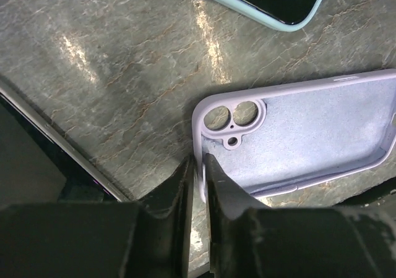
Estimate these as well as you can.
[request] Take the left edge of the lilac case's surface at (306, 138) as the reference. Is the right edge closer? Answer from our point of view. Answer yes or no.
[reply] No
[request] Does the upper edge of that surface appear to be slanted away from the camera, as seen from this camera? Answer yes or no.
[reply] No
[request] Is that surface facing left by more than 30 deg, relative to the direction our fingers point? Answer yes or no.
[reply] No
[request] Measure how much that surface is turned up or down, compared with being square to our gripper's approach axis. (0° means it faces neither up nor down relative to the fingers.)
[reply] Up by 22 deg
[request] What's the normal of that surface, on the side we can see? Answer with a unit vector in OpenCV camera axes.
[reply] x=0.24, y=0.48, z=-0.84
